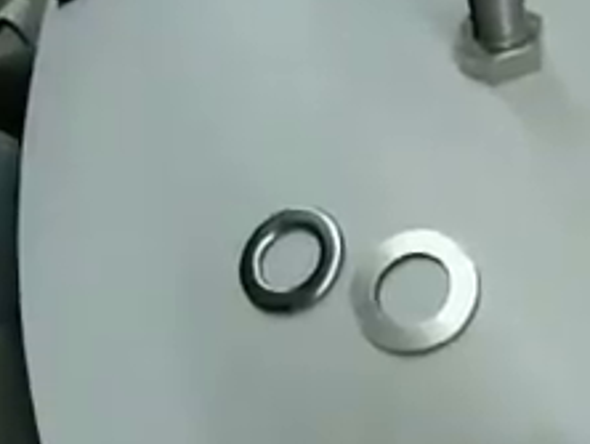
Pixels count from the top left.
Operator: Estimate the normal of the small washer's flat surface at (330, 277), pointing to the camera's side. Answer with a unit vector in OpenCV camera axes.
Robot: x=-0.40, y=-0.55, z=-0.73
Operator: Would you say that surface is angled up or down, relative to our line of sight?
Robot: up
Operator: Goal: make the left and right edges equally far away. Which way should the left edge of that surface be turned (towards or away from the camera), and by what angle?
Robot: turn it towards the camera by 24 degrees
